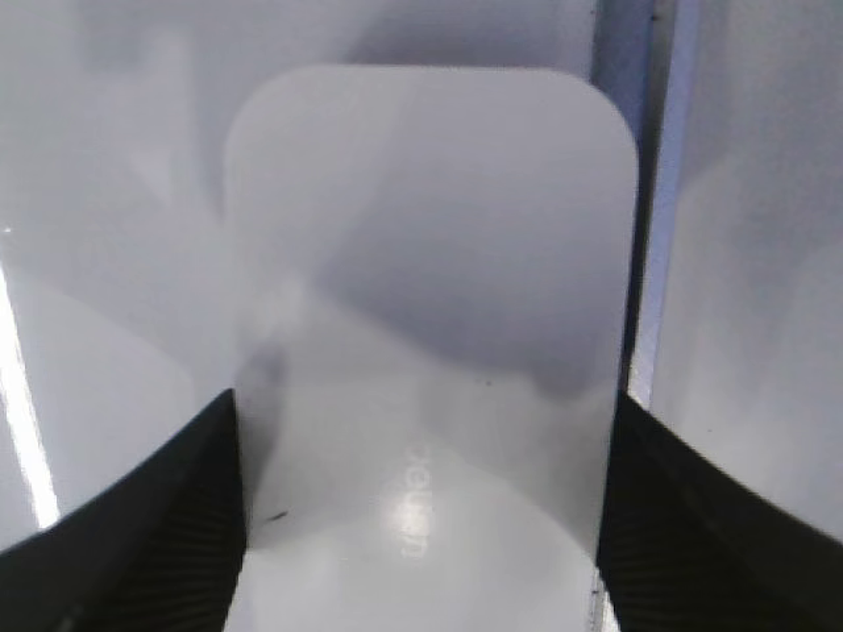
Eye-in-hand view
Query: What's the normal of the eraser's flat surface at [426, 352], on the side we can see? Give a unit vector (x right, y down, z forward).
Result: (-0.04, 0.29, -0.96)
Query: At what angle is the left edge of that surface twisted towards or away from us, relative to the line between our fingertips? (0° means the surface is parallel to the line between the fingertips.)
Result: 4° away
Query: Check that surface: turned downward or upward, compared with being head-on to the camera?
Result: down
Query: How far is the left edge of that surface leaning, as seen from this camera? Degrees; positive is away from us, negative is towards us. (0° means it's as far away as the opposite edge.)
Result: 2
